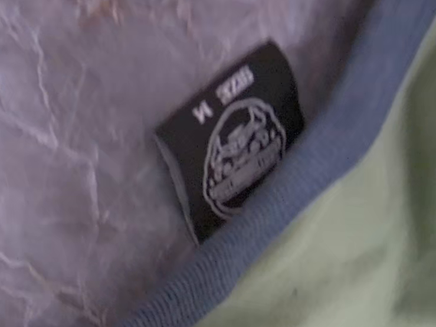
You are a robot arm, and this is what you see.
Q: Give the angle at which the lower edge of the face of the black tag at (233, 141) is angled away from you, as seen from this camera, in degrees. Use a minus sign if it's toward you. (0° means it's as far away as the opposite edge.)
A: -8
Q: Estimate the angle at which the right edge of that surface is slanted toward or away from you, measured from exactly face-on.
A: away by 34 deg
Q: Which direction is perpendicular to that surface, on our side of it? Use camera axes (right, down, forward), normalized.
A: x=0.52, y=-0.08, z=-0.85
